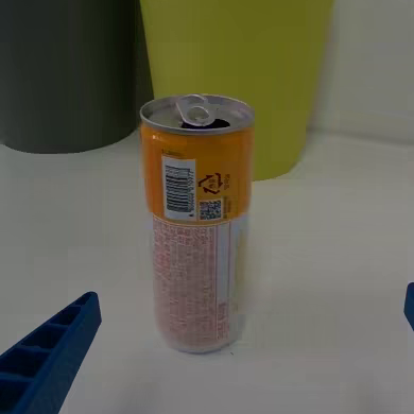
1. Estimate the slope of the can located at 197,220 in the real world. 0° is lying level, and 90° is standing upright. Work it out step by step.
Ends: lower 203,352; upper 192,95
Axis, upper to lower (right, down, forward): (0.03, 0.86, 0.51)
Up: (0.01, -0.86, -0.52)
Result: 88°
